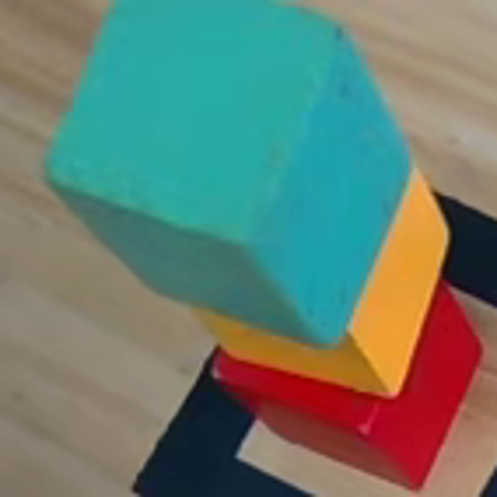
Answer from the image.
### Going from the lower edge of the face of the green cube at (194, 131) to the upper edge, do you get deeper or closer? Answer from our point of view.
deeper

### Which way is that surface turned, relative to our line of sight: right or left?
left

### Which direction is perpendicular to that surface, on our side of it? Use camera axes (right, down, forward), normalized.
(-0.37, -0.44, -0.82)

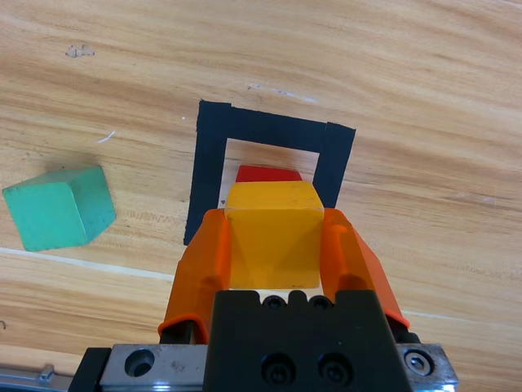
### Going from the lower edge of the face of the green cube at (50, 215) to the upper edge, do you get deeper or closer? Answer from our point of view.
closer

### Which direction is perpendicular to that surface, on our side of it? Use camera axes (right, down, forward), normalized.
(0.01, 0.29, -0.96)

